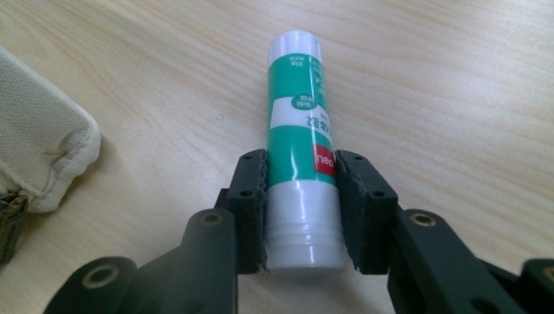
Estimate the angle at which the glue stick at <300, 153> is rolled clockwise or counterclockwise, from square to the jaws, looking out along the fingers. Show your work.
Ends: upper <292, 30>; lower <308, 275>
Axis, lower to upper (right, down, forward): [-0.02, -0.90, 0.44]
Fingers: [-0.01, -0.30, 0.96]
Result: CCW by 2°.

